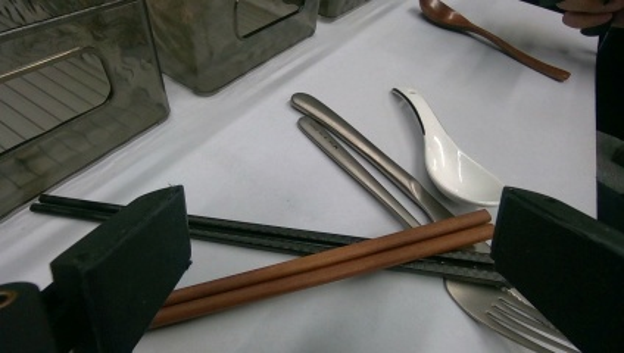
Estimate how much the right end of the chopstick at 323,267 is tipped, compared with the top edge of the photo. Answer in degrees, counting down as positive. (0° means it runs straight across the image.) -15
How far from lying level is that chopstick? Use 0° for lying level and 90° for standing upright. 4°
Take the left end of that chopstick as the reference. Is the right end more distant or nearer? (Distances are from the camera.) more distant
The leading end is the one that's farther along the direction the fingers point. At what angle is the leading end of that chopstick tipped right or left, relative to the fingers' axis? 73° right
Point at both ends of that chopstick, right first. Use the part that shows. 491,222 and 150,313
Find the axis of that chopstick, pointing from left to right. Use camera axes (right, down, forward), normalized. [0.95, -0.19, 0.24]
